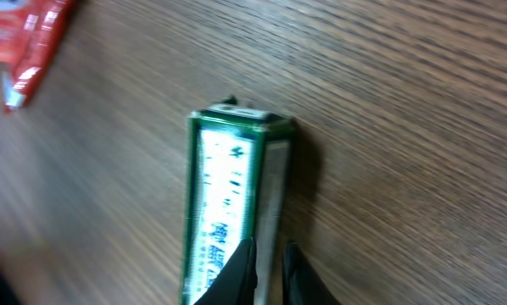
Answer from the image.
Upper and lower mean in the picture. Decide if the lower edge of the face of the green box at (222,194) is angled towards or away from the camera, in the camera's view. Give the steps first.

Normal (right, down, forward): (-0.51, 0.18, -0.84)
Result: away

